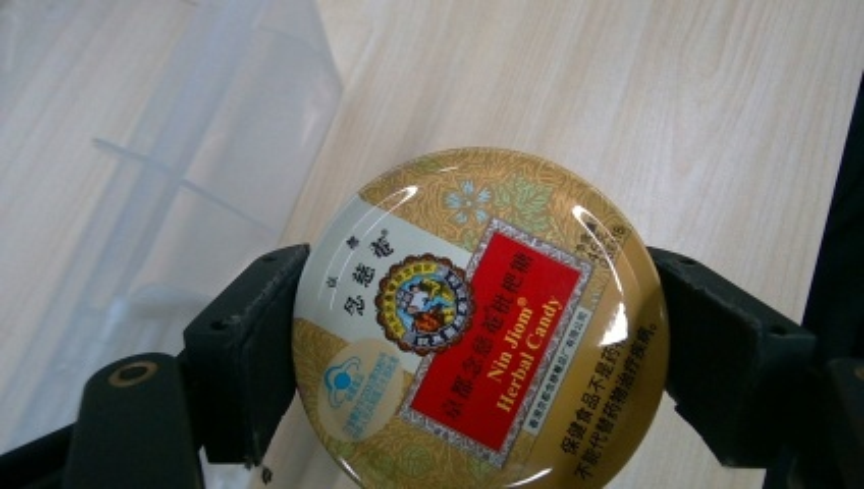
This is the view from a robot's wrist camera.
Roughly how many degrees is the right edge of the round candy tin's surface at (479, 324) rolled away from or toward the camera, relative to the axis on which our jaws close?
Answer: 2° toward
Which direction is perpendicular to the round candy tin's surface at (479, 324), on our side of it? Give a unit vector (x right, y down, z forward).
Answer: (-0.04, -0.04, -1.00)
